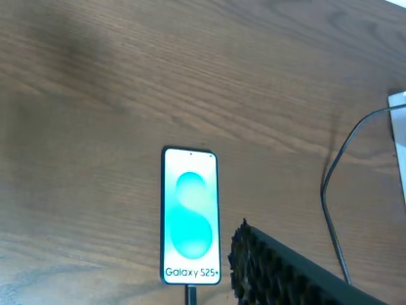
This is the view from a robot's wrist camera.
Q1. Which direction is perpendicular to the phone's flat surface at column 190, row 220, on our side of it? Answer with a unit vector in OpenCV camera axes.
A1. x=0.53, y=-0.18, z=-0.83

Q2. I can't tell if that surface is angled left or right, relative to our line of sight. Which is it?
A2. Right.

